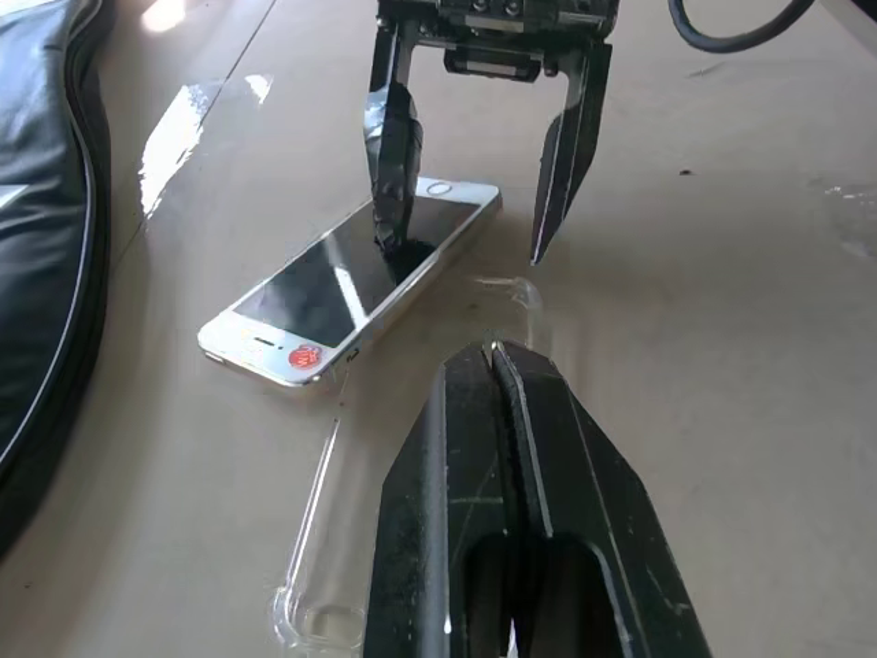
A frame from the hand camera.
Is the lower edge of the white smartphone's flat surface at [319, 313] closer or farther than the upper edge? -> closer
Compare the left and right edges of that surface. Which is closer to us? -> the right edge
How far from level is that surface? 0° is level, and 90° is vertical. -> 6 degrees
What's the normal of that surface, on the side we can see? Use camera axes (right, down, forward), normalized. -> [-0.10, -0.72, -0.69]
